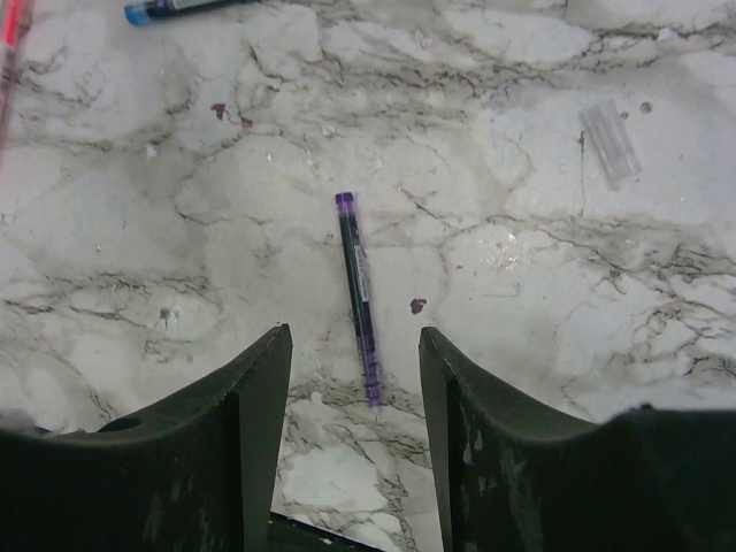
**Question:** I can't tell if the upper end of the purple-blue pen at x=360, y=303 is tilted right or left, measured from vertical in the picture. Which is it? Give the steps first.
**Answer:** Ends: upper x=343, y=192; lower x=376, y=415
Result: left

